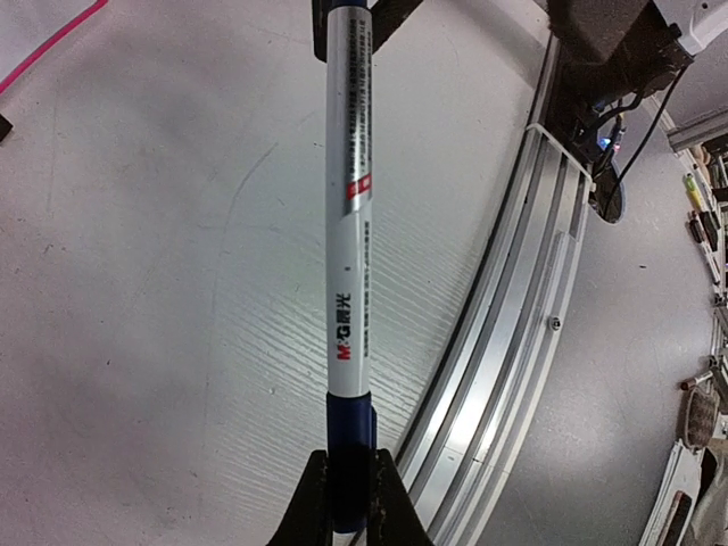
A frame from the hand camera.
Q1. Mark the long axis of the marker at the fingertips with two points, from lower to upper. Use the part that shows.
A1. 349,532 and 352,0

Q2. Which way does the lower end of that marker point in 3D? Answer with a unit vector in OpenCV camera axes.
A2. (-0.01, 1.00, 0.08)

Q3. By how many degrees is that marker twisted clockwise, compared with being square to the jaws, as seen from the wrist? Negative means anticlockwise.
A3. 1

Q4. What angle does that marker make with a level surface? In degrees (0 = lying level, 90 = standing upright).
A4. 14°

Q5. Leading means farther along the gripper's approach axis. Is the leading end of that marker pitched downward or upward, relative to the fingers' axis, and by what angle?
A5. 68° upward

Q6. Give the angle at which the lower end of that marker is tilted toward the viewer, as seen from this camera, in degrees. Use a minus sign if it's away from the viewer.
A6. -6

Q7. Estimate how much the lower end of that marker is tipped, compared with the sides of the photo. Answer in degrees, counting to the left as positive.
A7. 0

